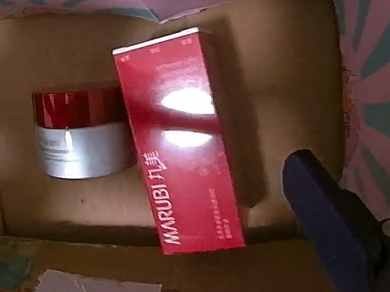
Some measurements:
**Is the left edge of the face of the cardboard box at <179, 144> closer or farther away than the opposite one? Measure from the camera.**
farther away

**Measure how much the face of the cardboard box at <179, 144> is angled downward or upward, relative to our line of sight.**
down by 14°

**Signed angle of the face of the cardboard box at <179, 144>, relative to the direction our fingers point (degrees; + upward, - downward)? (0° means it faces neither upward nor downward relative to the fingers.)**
17

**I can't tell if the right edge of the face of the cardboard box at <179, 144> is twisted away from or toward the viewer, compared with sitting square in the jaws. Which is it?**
toward

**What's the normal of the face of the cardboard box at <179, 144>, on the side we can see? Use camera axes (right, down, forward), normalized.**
[-0.14, 0.24, -0.96]

